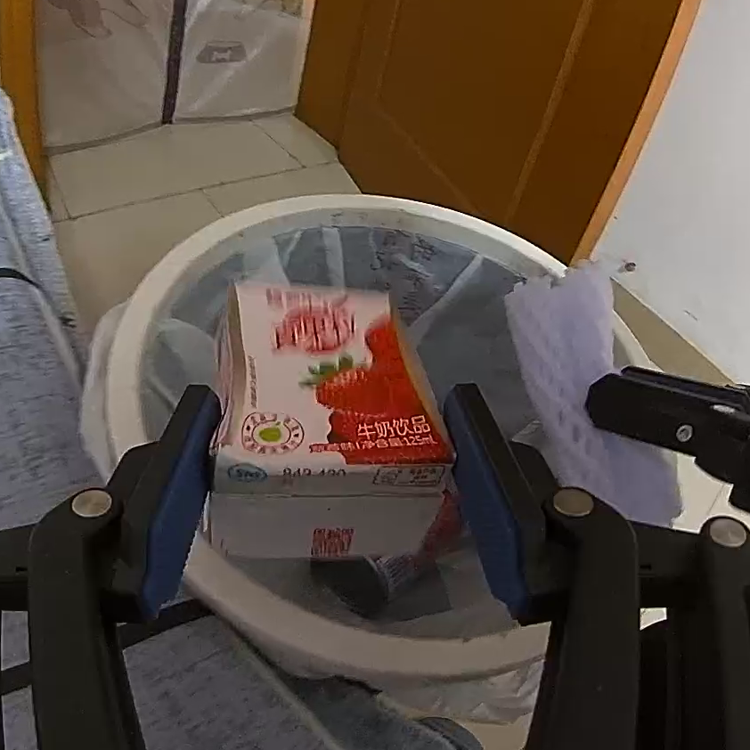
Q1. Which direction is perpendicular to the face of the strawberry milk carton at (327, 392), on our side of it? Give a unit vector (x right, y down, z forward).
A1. [0.15, -0.71, -0.69]

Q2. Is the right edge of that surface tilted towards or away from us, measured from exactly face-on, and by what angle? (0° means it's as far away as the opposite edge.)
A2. 7° away

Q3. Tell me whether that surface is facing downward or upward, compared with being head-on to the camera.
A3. up

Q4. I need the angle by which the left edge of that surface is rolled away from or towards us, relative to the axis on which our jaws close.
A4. 5° towards

